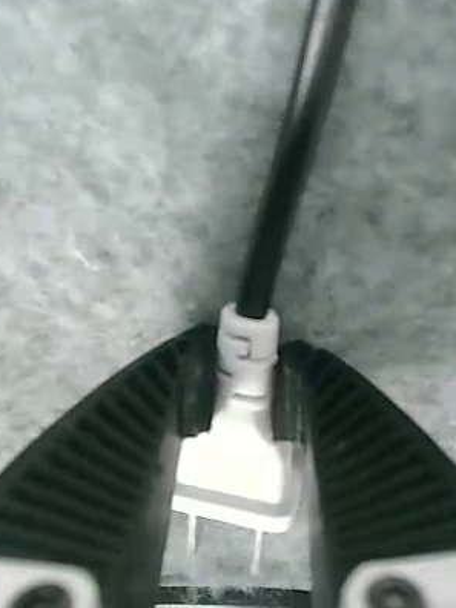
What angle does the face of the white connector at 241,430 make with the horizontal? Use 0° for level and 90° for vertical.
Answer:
9°.
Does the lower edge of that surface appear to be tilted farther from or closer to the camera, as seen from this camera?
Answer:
Farther.
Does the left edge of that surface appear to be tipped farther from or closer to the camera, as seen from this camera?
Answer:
Farther.
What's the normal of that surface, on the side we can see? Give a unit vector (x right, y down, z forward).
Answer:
[-0.19, 0.49, -0.85]
